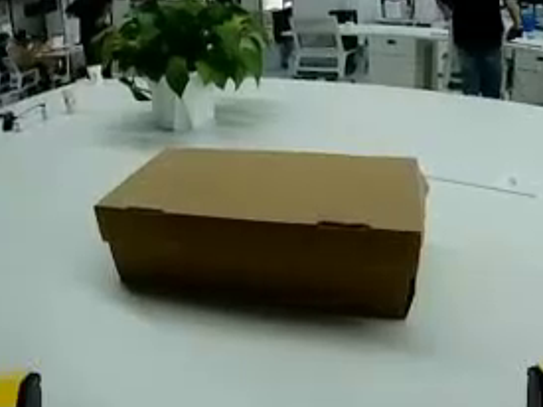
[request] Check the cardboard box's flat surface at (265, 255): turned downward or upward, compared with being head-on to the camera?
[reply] Downward
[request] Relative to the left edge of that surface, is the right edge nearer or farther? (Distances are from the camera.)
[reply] Nearer
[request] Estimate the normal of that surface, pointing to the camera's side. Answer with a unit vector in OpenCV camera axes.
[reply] [-0.27, 0.47, -0.84]
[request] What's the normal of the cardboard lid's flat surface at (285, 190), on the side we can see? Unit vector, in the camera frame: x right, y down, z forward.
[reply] [-0.07, -0.88, -0.46]
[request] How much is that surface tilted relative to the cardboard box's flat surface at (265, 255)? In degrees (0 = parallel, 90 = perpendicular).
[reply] 89 degrees
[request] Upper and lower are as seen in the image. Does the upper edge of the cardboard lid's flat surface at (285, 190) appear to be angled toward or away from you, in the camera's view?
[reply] Away from me
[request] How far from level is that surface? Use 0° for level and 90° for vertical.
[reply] 0 degrees
